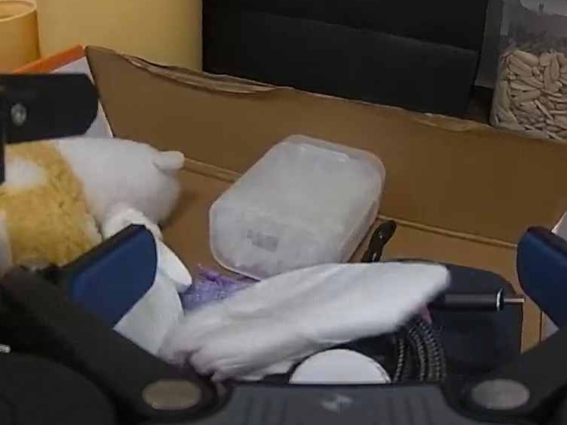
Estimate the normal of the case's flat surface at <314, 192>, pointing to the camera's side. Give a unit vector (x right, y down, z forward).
[0.05, -0.73, -0.68]
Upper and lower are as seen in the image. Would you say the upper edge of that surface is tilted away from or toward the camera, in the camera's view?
away from the camera
